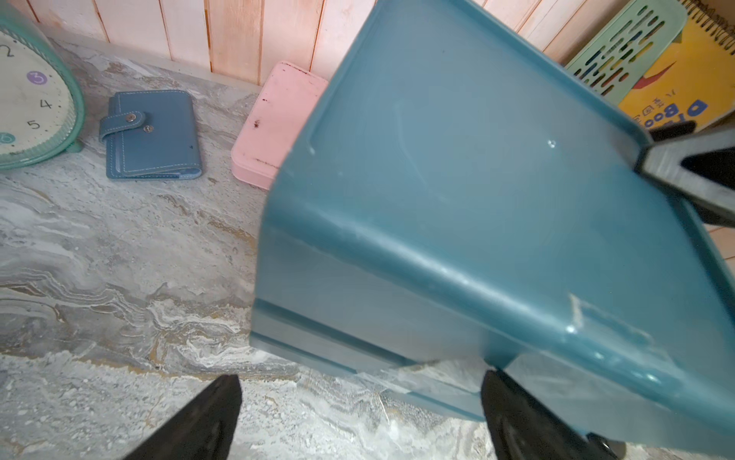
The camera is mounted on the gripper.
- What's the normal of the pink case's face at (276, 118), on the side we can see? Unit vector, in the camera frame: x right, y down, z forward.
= [0.37, -0.46, -0.81]
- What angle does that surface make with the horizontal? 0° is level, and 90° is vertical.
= 1 degree.
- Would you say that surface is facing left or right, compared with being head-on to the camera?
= Right.
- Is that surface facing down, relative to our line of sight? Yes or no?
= No.
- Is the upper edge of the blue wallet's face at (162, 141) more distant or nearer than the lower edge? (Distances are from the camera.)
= More distant.
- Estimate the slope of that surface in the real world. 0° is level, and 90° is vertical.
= 7 degrees.
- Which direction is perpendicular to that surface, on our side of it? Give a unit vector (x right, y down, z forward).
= [0.28, -0.43, -0.86]
